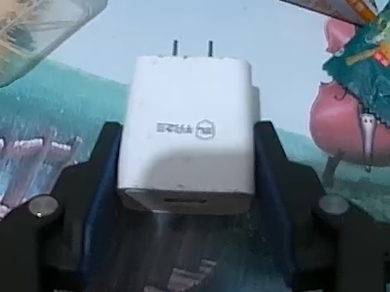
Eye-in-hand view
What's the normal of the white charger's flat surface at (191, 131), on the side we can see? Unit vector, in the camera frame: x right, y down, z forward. (-0.01, -0.37, -0.93)
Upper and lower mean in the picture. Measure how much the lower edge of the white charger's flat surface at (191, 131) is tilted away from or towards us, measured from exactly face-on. towards us by 24°
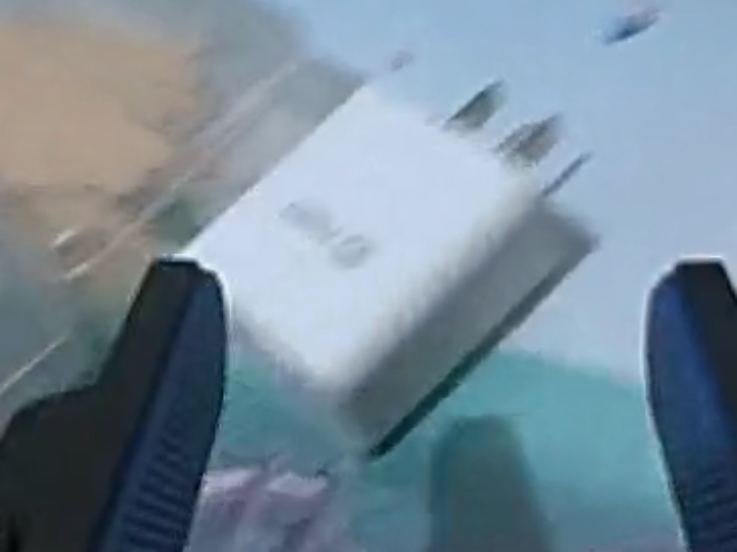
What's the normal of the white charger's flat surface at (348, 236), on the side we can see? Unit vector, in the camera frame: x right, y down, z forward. (-0.23, -0.51, -0.83)
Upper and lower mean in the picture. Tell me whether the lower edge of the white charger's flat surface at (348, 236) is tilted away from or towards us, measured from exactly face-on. towards us
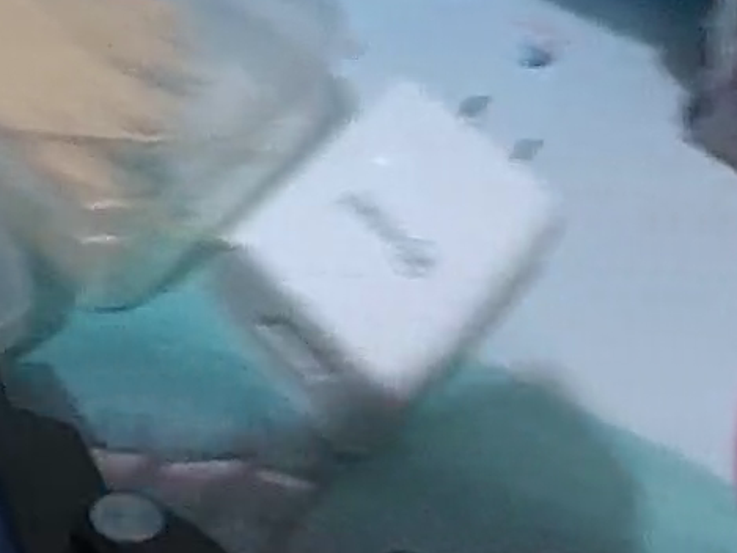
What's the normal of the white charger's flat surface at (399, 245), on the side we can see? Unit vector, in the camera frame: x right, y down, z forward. (0.23, -0.45, -0.86)
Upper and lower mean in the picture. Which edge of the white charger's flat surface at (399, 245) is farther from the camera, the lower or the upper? the upper edge
